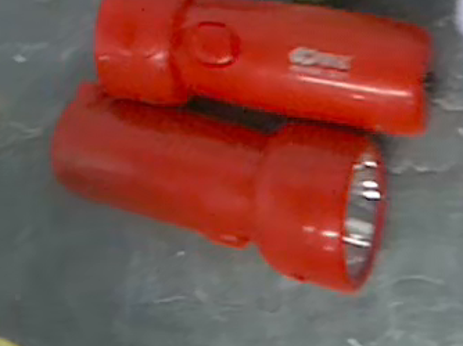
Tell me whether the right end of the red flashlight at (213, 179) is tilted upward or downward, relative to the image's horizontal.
downward
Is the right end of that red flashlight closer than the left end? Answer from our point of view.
yes
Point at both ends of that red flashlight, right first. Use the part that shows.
(382, 227) and (53, 132)
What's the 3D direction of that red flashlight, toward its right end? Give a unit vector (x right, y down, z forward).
(0.86, 0.20, -0.47)
